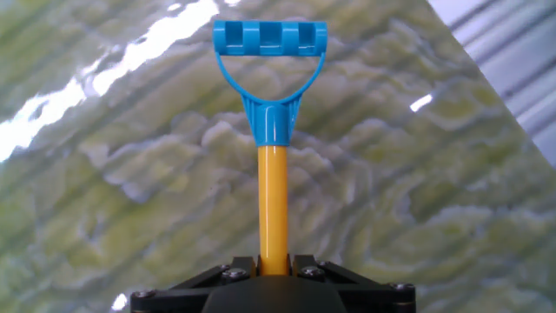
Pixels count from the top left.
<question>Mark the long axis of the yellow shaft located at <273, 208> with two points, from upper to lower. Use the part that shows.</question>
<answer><272, 146> and <274, 274></answer>
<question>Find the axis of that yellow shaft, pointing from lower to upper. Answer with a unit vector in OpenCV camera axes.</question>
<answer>(-0.02, -0.99, 0.10)</answer>
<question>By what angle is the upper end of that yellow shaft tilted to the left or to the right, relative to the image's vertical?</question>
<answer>1° left</answer>
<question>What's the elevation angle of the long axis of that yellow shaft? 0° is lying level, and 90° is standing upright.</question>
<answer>3°</answer>
